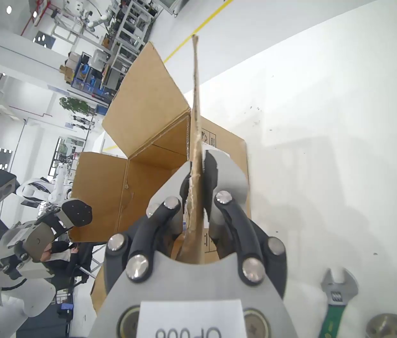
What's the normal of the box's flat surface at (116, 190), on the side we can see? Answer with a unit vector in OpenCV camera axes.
x=0.57, y=-0.11, z=-0.82
